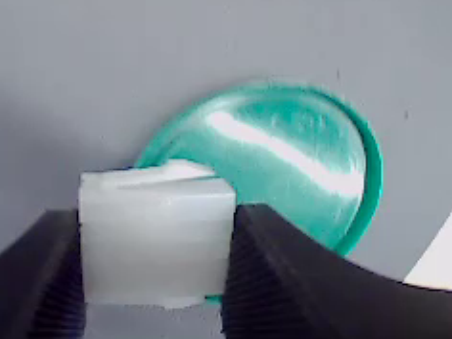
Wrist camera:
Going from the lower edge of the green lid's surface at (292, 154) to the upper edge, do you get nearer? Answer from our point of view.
yes

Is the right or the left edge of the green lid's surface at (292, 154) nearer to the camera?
the left edge

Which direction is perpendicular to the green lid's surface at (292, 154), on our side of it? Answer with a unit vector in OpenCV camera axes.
[0.19, 0.23, -0.95]

